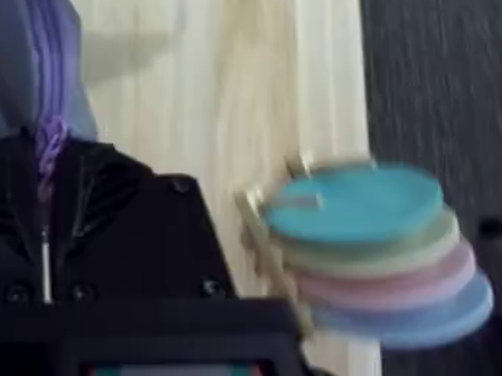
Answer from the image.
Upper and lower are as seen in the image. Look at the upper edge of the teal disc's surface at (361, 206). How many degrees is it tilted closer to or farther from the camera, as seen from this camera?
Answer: 63° farther
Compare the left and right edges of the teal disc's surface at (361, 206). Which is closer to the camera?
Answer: right
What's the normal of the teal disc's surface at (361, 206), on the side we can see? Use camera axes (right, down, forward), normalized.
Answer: [-0.21, -0.89, -0.40]
